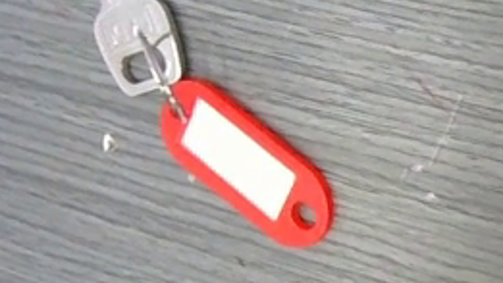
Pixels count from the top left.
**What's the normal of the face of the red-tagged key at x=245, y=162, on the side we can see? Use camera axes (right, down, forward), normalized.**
[-0.65, 0.21, -0.73]

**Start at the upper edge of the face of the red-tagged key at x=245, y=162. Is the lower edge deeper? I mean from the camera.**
yes

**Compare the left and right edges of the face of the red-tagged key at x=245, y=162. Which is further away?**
left

